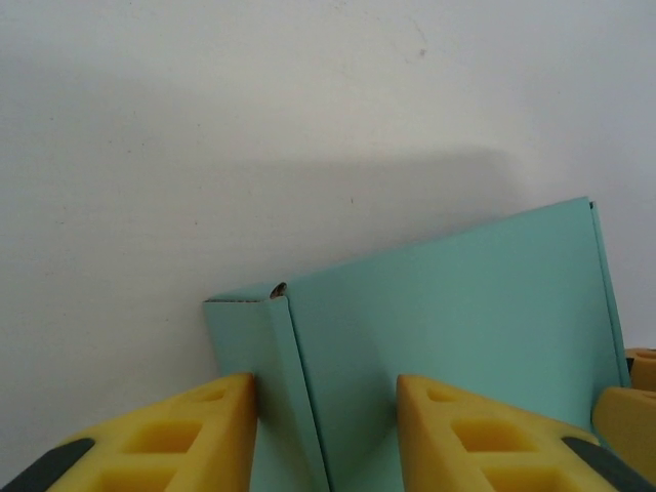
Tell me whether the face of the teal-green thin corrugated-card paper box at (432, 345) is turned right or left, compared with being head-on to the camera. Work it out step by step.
Normal (right, down, forward): x=0.50, y=-0.10, z=-0.86
Result: right
